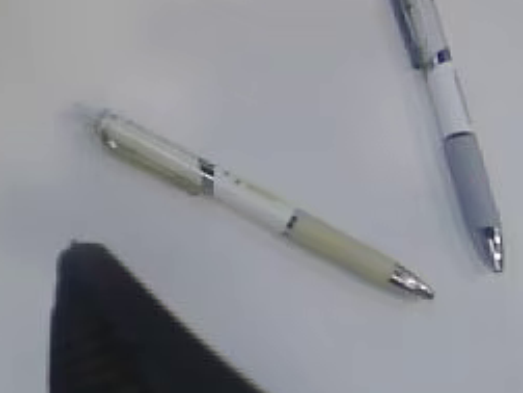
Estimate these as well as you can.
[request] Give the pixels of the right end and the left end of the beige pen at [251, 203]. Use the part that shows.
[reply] [433, 295] and [91, 122]
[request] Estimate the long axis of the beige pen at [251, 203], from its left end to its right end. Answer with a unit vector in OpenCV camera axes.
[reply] [0.89, 0.46, -0.02]
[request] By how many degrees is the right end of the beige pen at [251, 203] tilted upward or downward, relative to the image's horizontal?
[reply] 27 degrees down
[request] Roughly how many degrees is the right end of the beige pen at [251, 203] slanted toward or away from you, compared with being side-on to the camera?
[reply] 2 degrees toward
